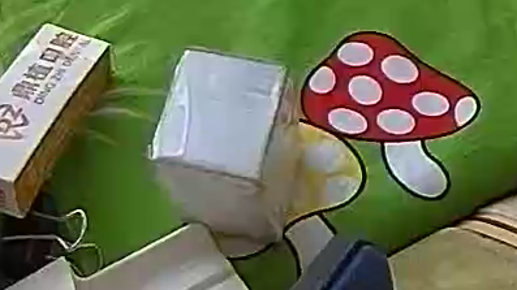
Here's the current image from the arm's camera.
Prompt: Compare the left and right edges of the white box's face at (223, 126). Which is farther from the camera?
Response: the left edge

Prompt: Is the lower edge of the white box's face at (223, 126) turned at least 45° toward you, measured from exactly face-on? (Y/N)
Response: N

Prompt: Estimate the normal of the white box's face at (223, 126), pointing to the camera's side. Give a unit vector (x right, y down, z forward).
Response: x=-0.12, y=-0.49, z=-0.86

